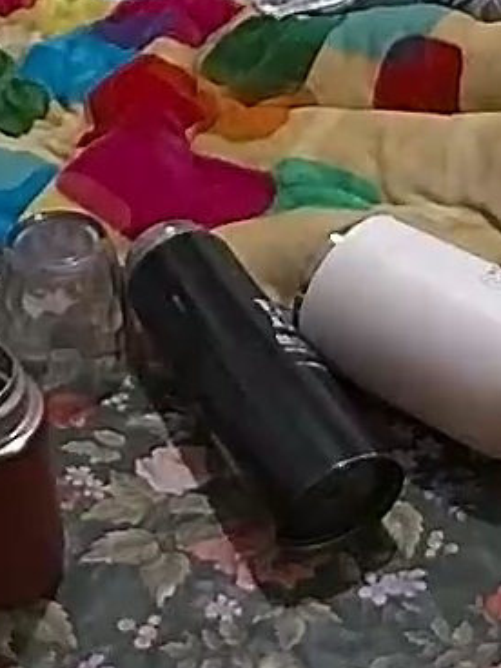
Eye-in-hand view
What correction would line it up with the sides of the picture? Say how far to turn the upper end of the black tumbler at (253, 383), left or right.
Turn it 37° right.
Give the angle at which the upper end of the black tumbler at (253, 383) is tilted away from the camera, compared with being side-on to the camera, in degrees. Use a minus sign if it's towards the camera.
42
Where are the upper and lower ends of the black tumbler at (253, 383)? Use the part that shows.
(143, 234) and (365, 529)
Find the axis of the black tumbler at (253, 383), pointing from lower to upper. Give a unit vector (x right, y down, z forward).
[-0.45, -0.58, 0.68]
